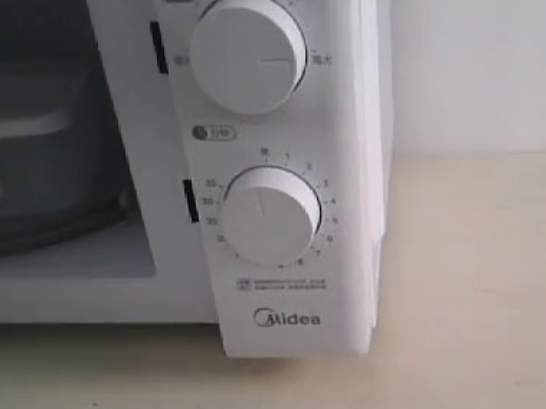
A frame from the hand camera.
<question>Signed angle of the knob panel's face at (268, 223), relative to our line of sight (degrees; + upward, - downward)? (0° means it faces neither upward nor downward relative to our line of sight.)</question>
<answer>-32</answer>
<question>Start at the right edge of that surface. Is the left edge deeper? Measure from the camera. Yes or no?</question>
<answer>yes</answer>
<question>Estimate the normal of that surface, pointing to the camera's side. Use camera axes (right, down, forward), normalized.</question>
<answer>[-0.22, 0.50, -0.84]</answer>
